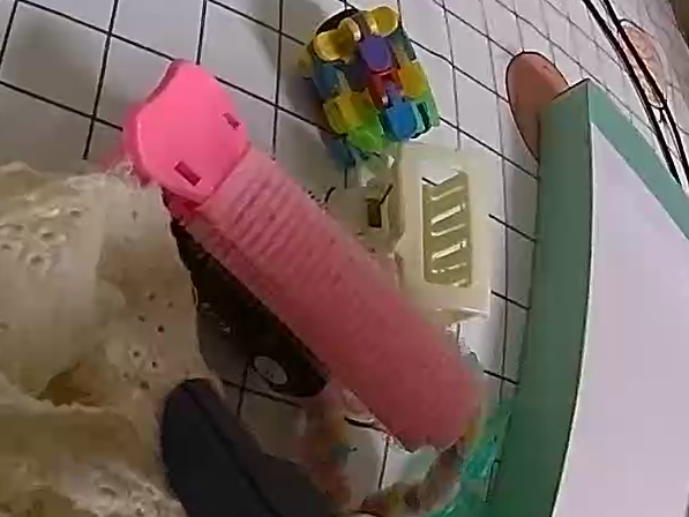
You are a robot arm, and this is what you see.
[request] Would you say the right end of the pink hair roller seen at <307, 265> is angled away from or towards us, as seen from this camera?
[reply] Away from us.
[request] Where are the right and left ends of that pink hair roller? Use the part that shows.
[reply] <463, 433> and <134, 108>
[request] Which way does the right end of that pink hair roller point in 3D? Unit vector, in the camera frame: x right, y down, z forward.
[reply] x=0.71, y=0.66, z=0.25
